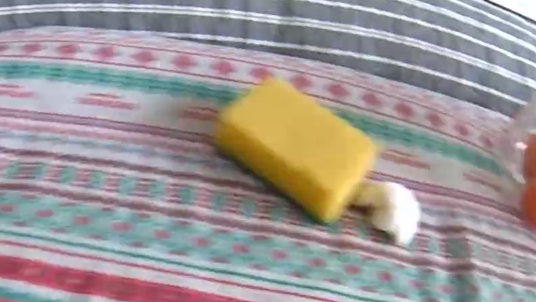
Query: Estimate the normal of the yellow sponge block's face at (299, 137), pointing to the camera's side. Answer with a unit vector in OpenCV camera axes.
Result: x=0.23, y=-0.64, z=-0.74
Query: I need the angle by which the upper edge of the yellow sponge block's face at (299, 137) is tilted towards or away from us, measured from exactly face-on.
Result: away from us by 43°
